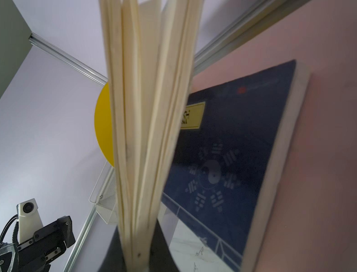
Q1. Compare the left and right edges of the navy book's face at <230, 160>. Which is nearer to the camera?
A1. right

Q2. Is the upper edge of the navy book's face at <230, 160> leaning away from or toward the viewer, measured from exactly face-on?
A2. away

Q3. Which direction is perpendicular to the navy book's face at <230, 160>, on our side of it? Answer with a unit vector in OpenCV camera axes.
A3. [-0.79, -0.36, -0.50]

